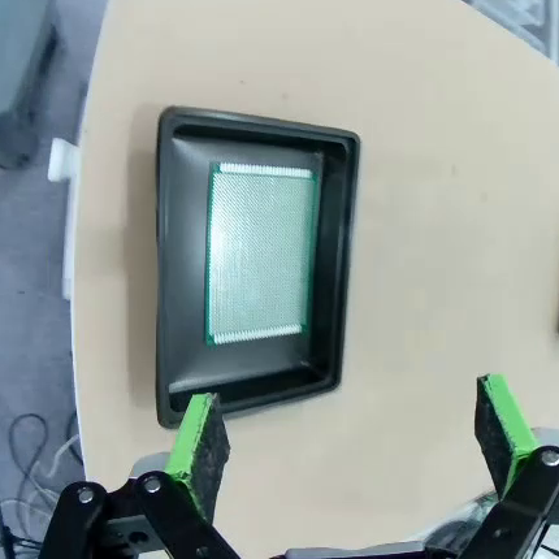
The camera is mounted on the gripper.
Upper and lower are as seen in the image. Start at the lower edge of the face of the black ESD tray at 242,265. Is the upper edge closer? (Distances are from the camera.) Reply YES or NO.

YES

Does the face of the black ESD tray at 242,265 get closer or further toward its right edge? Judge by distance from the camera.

Further.

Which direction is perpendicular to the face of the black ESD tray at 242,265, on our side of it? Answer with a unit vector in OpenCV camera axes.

(0.51, 0.20, -0.83)

